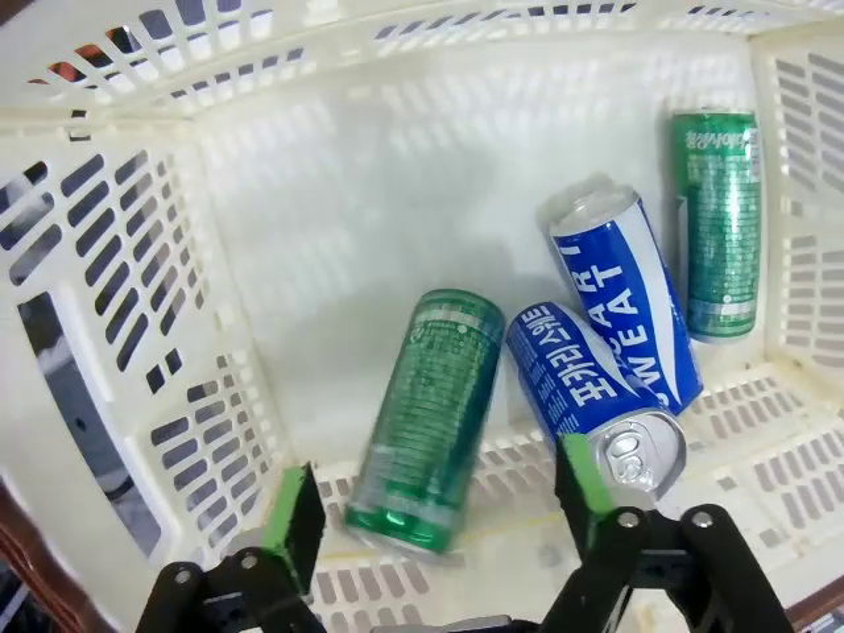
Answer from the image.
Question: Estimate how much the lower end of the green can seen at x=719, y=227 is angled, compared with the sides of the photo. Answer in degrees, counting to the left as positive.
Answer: -3

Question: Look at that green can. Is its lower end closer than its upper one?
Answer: No

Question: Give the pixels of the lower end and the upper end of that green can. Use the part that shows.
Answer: x=719, y=343 and x=708, y=111

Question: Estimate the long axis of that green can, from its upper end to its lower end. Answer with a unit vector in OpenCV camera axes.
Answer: (0.20, 0.93, 0.31)

